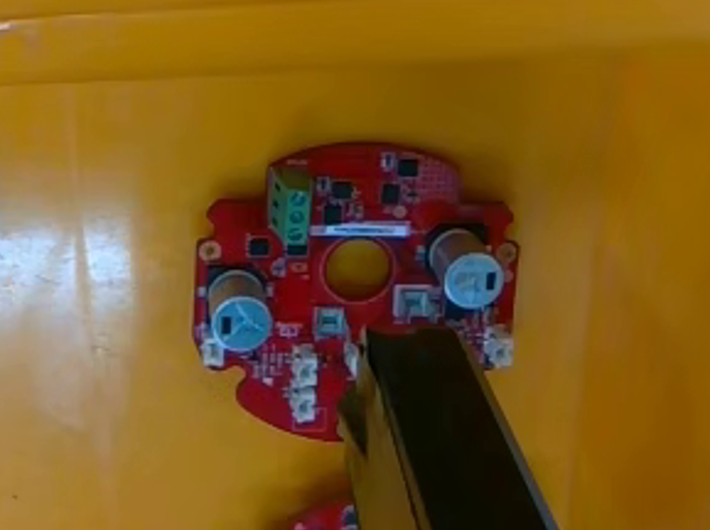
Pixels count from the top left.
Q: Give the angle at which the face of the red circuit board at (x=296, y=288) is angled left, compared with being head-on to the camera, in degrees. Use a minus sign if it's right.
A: -10
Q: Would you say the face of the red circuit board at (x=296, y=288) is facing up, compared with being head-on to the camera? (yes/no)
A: No.
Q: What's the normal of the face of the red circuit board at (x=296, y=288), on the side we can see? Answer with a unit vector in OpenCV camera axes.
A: [0.21, 0.47, -0.86]
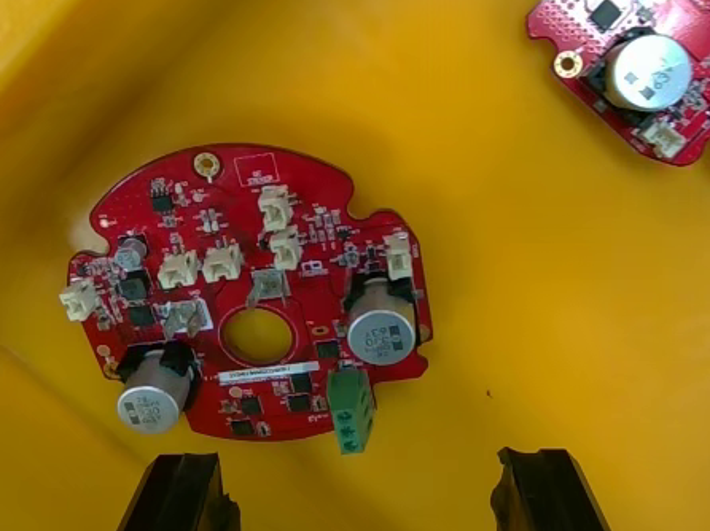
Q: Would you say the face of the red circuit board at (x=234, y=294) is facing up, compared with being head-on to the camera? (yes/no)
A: No.
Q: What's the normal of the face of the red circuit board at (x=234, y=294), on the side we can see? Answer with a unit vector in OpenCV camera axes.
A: [-0.04, 0.51, -0.86]
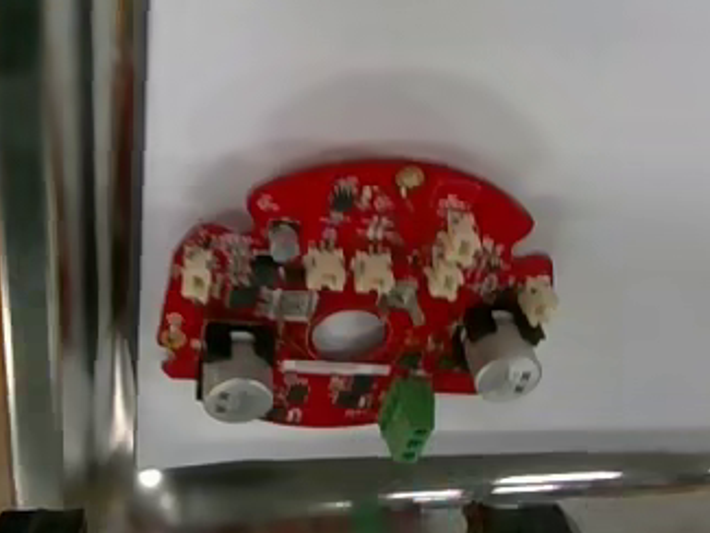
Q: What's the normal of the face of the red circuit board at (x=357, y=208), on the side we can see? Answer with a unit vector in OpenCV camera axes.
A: [0.16, 0.70, -0.69]
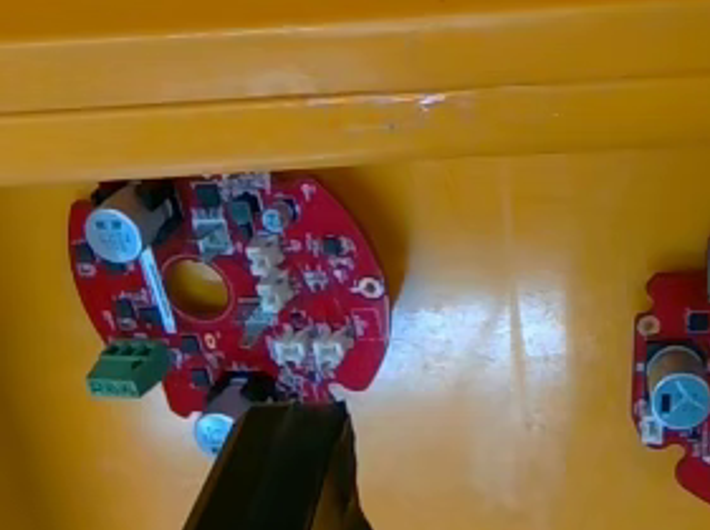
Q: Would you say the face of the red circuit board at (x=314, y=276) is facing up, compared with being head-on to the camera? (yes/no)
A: No.
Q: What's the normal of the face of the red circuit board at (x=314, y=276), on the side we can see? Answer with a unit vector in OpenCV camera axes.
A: [-0.34, 0.56, -0.75]
